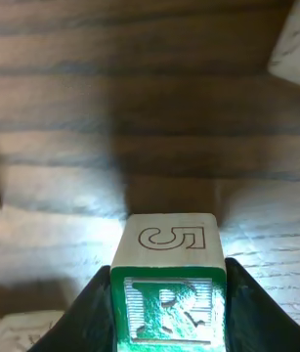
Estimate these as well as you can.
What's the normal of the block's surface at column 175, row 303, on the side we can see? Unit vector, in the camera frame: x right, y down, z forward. x=-0.12, y=0.23, z=-0.96
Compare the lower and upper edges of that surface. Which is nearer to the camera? upper
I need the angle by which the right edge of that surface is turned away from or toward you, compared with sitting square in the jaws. 4° toward
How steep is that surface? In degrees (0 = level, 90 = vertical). 6°
